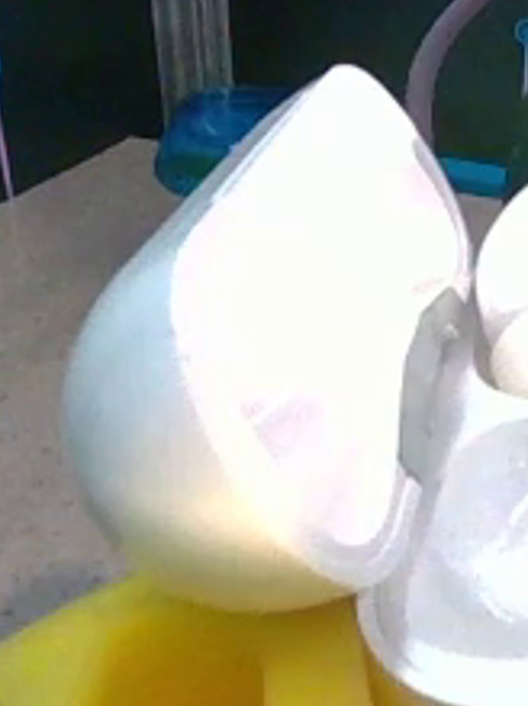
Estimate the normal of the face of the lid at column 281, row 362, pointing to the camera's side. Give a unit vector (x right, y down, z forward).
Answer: x=0.76, y=-0.47, z=-0.44
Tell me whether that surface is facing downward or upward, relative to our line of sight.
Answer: Up.
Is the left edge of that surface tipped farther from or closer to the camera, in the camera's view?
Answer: Closer.
